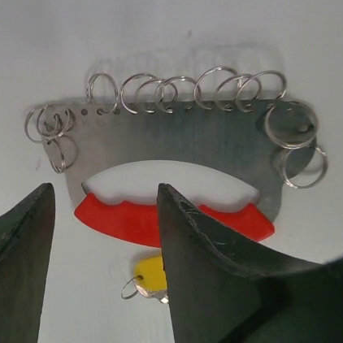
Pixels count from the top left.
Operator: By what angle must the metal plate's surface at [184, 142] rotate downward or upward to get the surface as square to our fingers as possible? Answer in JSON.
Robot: {"turn": "down", "degrees": 32}
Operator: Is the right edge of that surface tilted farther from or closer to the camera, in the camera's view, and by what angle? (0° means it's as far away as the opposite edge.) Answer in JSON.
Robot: {"direction": "closer", "degrees": 8}
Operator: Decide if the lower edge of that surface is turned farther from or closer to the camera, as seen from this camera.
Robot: farther
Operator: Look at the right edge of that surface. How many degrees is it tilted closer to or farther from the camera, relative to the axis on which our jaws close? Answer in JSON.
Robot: {"direction": "closer", "degrees": 20}
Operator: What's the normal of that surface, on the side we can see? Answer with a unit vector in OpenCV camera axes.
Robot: x=-0.17, y=0.36, z=-0.92
